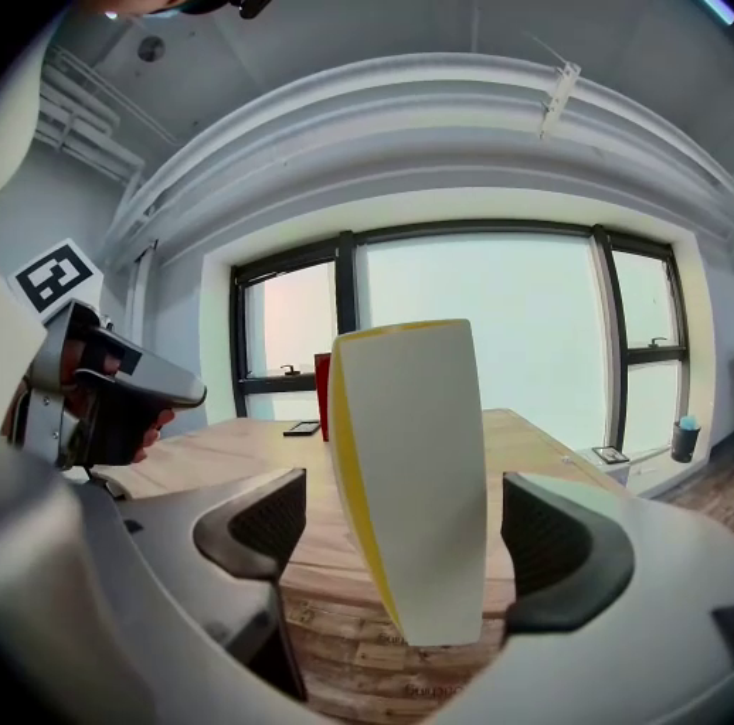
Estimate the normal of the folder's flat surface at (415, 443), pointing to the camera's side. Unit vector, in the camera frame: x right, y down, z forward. [-0.23, 0.00, -0.97]
